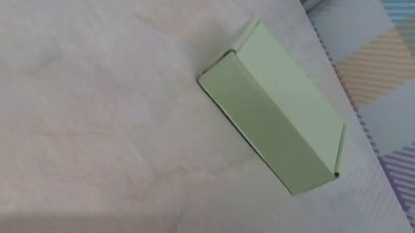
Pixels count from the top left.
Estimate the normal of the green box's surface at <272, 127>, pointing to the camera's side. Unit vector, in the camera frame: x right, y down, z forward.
x=-0.24, y=0.39, z=-0.89
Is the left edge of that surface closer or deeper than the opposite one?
Deeper
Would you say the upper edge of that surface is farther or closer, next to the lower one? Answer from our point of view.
Closer
